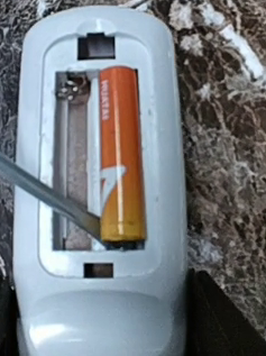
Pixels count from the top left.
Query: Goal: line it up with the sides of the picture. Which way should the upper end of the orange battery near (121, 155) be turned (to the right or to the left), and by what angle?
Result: Turn it to the right by 2°
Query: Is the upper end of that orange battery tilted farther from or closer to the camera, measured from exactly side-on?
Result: Farther from the camera
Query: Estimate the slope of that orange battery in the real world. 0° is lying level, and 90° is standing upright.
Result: 9°
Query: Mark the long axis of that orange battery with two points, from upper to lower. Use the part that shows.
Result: (118, 66) and (123, 244)
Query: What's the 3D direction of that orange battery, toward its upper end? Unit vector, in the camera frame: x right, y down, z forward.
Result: (-0.04, -0.98, 0.17)
